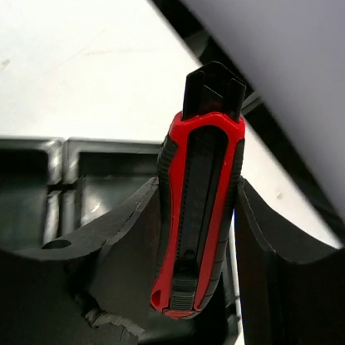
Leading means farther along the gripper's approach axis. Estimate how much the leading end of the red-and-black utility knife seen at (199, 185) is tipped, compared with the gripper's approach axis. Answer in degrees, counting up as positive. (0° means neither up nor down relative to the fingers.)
60

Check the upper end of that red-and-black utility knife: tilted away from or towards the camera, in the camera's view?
towards the camera

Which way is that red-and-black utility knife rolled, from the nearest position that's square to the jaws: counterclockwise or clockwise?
clockwise

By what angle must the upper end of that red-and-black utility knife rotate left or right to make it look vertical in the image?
turn it left by 8 degrees

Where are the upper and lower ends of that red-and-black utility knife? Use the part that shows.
(217, 62) and (180, 319)

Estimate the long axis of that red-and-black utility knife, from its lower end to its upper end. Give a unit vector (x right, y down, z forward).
x=0.09, y=-0.90, z=-0.43

